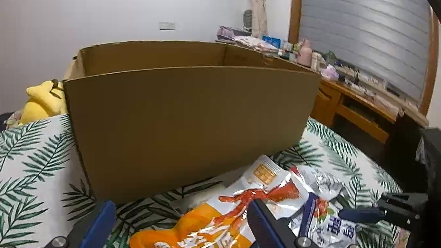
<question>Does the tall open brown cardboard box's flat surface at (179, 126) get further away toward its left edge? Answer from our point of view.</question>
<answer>no</answer>
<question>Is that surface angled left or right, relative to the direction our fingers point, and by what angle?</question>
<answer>right by 28°</answer>
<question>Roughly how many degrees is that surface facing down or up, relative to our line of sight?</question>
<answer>down by 33°</answer>
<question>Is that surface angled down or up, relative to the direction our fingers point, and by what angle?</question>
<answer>down by 24°</answer>
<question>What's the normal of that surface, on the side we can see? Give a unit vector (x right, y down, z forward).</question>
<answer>x=0.57, y=0.49, z=-0.66</answer>
